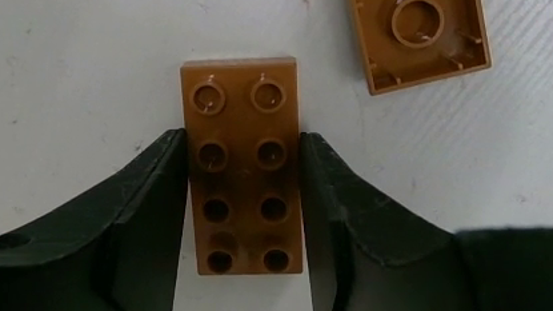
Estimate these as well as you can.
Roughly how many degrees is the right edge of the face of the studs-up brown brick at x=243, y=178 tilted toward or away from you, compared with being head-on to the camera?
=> 5° toward me
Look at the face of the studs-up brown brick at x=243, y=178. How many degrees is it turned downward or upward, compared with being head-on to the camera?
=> 23° downward
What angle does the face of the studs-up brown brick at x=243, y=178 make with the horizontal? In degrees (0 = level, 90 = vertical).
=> 2°
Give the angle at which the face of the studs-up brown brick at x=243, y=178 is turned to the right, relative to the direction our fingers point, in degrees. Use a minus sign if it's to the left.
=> -3
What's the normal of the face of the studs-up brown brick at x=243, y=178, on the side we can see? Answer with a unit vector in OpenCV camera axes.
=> (-0.01, 0.34, -0.94)
